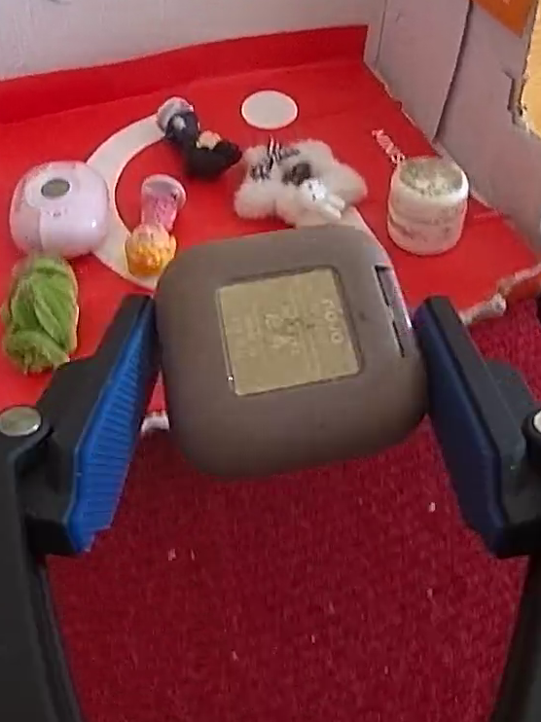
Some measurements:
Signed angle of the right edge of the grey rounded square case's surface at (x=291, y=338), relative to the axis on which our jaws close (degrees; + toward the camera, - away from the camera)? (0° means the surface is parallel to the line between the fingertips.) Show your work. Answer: Normal (right, down, forward): x=0.04, y=-0.35, z=-0.93
Line between the fingertips: x=1.00, y=0.01, z=-0.01
Result: -3
